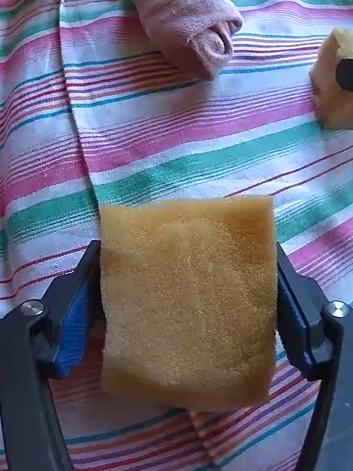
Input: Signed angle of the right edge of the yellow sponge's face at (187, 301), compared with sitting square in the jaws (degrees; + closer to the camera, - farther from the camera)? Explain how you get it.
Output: Normal (right, down, forward): [-0.02, -0.29, -0.96]
Line between the fingertips: [1.00, 0.01, -0.01]
Result: 1
